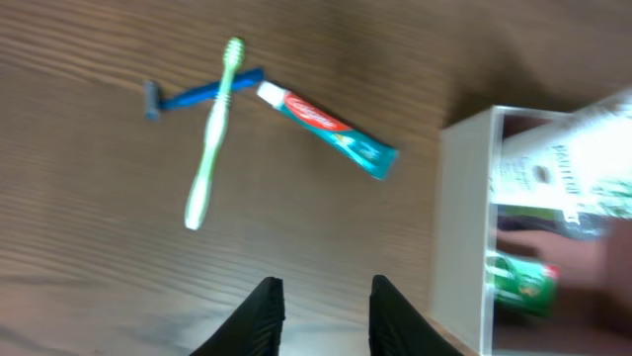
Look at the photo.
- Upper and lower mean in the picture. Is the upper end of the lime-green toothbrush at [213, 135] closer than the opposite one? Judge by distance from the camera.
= nope
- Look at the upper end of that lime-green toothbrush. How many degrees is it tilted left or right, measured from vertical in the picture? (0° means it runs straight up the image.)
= right by 13°
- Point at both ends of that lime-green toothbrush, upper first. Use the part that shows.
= [237, 38] and [191, 229]
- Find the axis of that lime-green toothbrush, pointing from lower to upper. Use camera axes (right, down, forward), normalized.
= (0.21, -0.98, 0.07)
